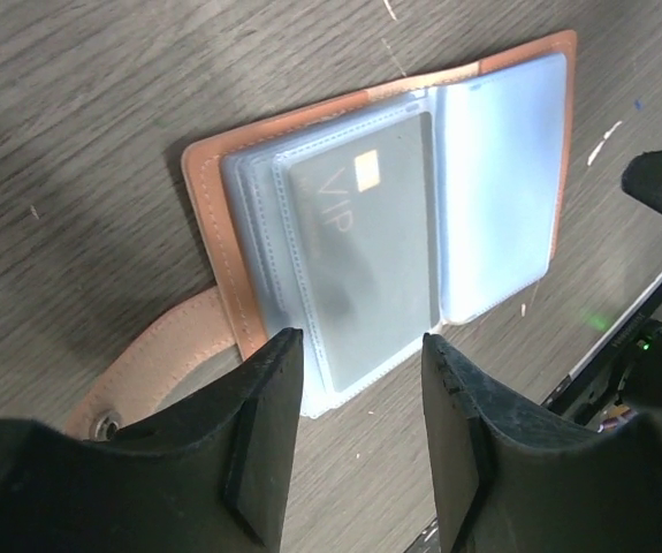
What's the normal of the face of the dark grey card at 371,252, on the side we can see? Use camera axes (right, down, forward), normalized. (0.55, 0.36, -0.75)
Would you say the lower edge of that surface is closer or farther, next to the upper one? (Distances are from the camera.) Farther.
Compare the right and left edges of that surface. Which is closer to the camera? Left.
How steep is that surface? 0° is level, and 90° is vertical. 3°.
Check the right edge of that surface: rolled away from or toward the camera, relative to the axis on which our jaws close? Away.
